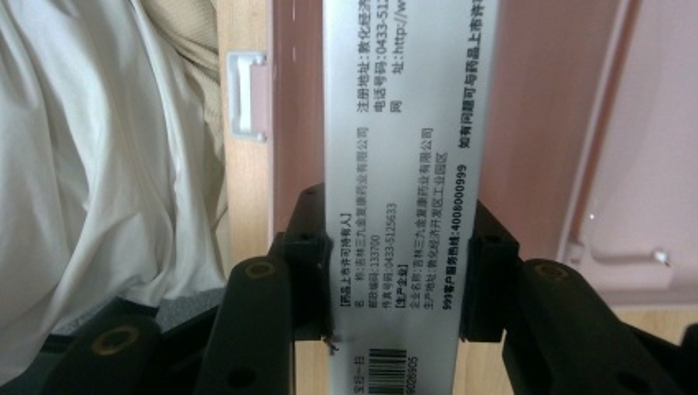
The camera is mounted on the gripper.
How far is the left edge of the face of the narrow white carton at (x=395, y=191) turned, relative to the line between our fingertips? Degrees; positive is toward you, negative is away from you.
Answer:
-2
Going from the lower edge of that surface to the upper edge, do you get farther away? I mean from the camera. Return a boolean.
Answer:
false
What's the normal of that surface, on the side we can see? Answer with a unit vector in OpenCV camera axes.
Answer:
[-0.04, 0.30, -0.95]
